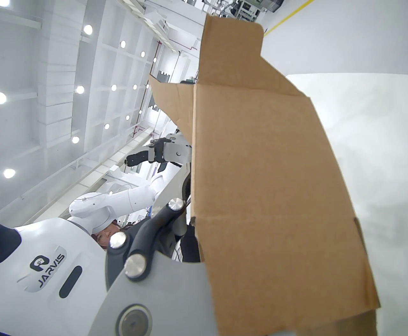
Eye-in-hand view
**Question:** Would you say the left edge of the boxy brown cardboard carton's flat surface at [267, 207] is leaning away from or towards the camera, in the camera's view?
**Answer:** Towards the camera.

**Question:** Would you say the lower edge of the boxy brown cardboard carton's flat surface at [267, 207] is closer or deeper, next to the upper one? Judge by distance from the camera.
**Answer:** Closer.

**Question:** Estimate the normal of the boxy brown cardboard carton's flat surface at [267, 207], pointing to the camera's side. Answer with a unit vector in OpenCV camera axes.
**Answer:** [0.08, -0.39, -0.92]

